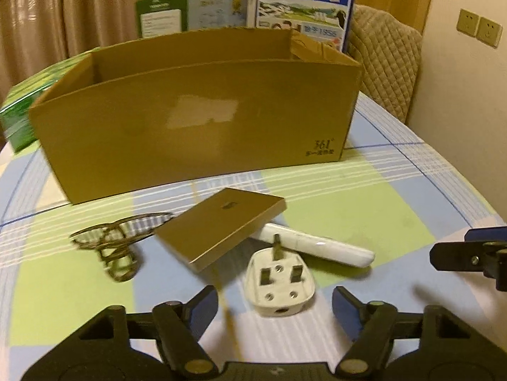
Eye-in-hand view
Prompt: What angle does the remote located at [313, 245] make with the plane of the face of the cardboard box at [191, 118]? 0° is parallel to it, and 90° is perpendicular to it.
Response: 33 degrees

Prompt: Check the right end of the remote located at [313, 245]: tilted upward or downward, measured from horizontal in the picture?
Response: downward

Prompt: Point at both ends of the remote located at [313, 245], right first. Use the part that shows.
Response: [373, 263] and [253, 226]

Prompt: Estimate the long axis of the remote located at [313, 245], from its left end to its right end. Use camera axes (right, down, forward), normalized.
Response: x=0.94, y=0.27, z=-0.20

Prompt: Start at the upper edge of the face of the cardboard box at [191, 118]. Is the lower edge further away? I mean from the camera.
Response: yes

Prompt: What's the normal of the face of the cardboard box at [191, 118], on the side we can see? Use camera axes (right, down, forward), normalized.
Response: x=0.23, y=0.69, z=-0.69

